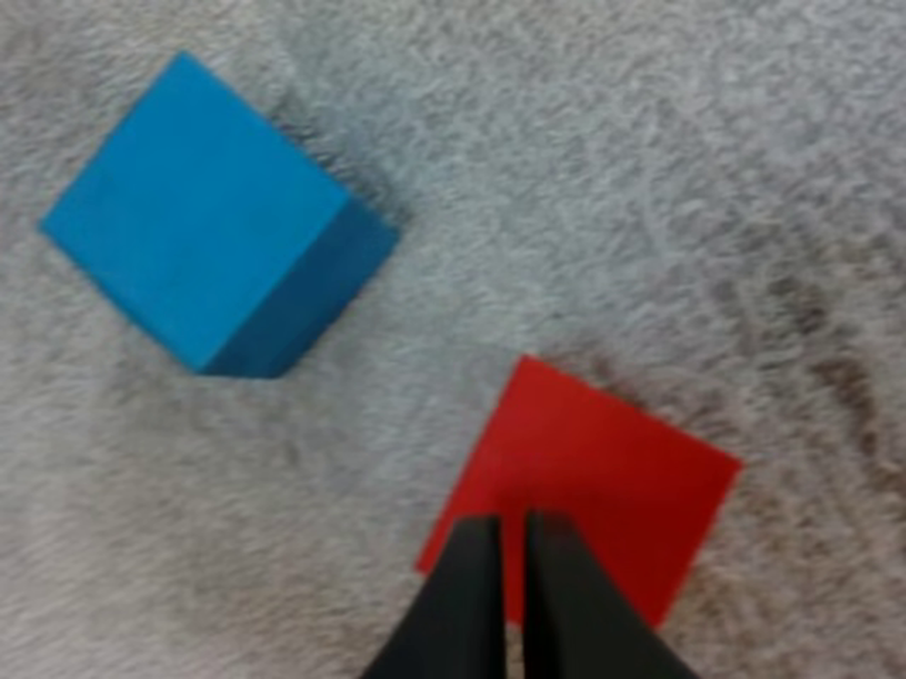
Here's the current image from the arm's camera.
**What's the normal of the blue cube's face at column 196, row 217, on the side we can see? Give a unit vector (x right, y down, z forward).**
(-0.14, -0.03, -0.99)

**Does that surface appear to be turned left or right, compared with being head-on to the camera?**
left

